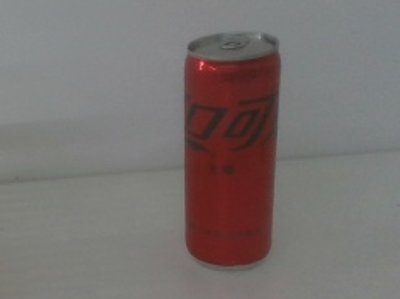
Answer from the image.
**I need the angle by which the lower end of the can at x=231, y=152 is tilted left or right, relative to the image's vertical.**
3° left.

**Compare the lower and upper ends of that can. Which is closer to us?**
The upper end.

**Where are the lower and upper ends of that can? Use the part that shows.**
x=226, y=267 and x=237, y=33

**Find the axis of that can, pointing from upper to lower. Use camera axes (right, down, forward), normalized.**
[-0.01, 0.87, 0.49]

